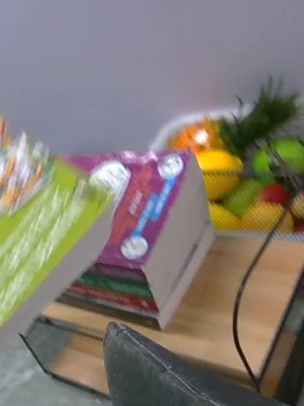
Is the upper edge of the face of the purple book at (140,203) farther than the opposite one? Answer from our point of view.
Yes
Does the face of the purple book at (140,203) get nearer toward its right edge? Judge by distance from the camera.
Yes
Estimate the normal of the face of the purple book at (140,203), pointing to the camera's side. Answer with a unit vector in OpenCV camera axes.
[-0.32, -0.62, -0.72]
